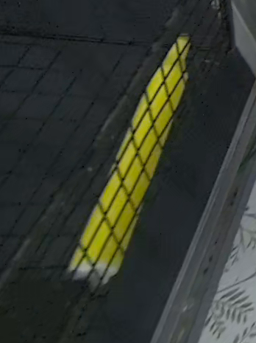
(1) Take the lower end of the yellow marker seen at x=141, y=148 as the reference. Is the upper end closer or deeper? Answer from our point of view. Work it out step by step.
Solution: Ends: upper x=185, y=35; lower x=88, y=283
Axis, lower to upper (right, down, forward): (0.18, -0.84, 0.52)
Result: Deeper
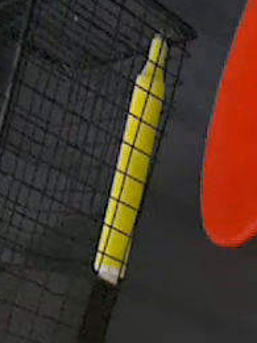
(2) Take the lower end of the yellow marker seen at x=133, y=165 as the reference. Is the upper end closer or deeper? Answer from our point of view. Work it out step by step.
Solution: Ends: upper x=163, y=38; lower x=105, y=280
Axis, lower to upper (right, down, forward): (0.27, -0.91, 0.31)
Result: Deeper
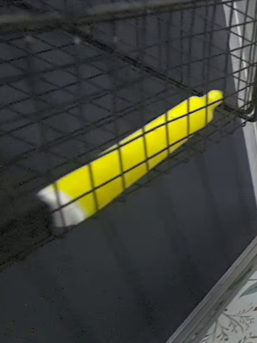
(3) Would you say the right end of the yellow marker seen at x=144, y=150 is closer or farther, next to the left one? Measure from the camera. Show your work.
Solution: Ends: right x=220, y=91; left x=49, y=222
Axis, left to right (right, down, forward): (0.51, -0.54, 0.67)
Result: Farther
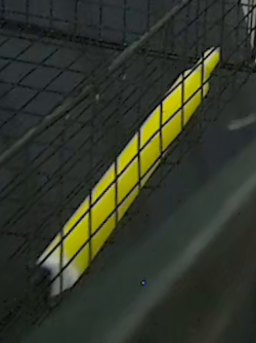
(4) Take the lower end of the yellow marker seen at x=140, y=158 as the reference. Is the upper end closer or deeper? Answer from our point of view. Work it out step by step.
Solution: Ends: upper x=218, y=50; lower x=44, y=290
Axis, lower to upper (right, down, forward): (0.38, -0.60, 0.71)
Result: Deeper
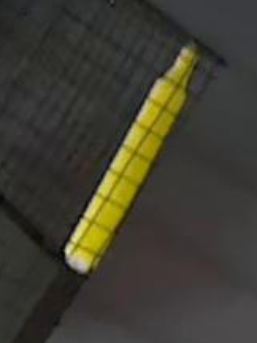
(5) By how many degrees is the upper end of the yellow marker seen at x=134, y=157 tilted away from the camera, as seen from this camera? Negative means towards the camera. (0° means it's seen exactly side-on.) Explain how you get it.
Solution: Ends: upper x=195, y=48; lower x=72, y=270
Axis, lower to upper (right, down, forward): (0.48, -0.88, 0.04)
Result: 3
